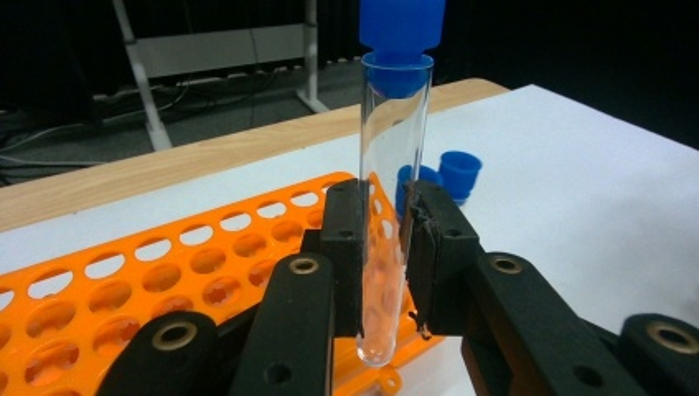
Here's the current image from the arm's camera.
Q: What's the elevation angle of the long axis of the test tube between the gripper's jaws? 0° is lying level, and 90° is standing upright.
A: 82 degrees
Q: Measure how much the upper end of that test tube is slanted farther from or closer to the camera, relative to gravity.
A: farther by 5 degrees
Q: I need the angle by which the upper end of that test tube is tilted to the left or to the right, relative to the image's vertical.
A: right by 3 degrees
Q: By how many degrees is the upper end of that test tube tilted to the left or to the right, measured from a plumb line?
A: left by 6 degrees
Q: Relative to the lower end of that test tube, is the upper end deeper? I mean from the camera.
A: no
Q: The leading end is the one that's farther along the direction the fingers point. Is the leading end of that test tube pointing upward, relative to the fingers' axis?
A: no
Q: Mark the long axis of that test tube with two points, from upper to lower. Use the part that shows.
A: [392, 54] and [377, 366]
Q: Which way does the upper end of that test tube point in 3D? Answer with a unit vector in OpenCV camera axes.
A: [-0.01, -0.84, -0.54]
